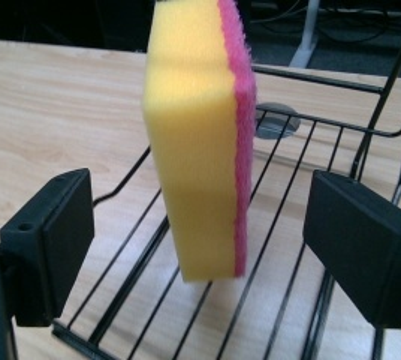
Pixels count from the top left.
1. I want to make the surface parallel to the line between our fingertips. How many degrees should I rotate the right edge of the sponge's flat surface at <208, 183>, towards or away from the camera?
turn it 1° towards the camera
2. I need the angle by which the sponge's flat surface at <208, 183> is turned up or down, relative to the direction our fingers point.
29° down
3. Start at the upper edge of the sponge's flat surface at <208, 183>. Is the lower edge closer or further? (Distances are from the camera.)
further
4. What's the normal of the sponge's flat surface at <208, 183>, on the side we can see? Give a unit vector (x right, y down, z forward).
(0.07, 0.74, -0.67)
